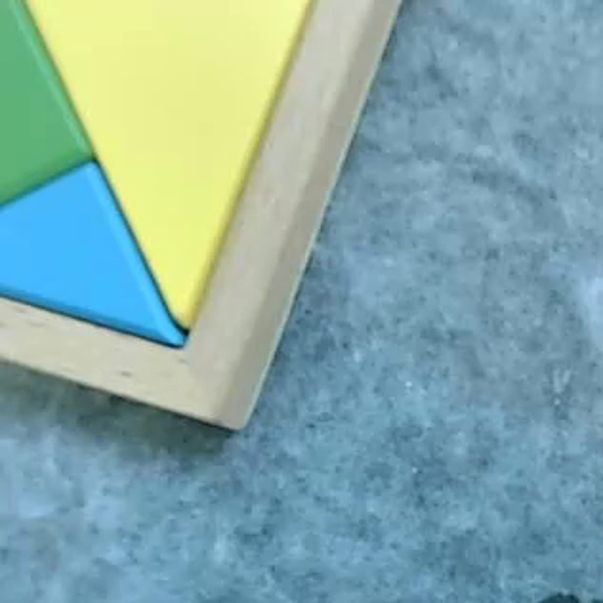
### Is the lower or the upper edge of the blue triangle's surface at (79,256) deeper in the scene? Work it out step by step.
Normal (right, down, forward): (-0.36, -0.28, -0.89)
Result: the upper edge

